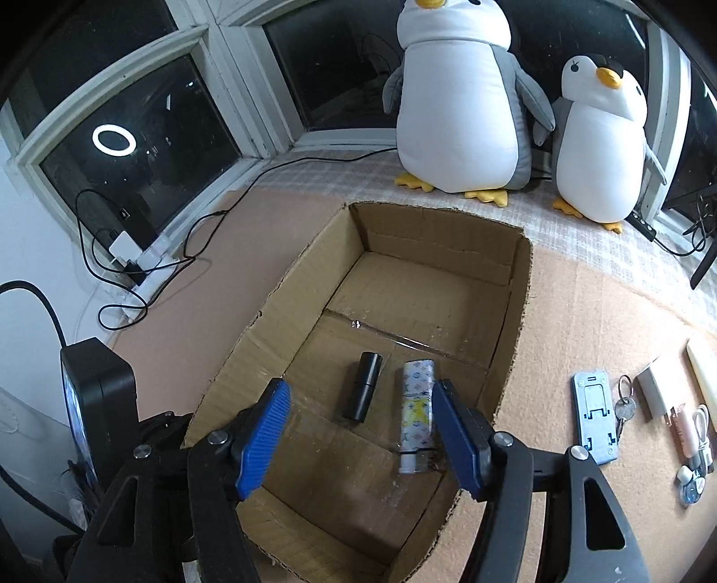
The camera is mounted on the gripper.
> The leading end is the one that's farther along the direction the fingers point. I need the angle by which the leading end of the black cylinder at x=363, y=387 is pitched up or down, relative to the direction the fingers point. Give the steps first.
Ends: upper x=374, y=352; lower x=352, y=422
Axis, lower to upper (right, down, forward): x=0.30, y=-0.82, z=0.50
Fingers: x=0.00, y=-0.19, z=0.98
Result: up by 48°
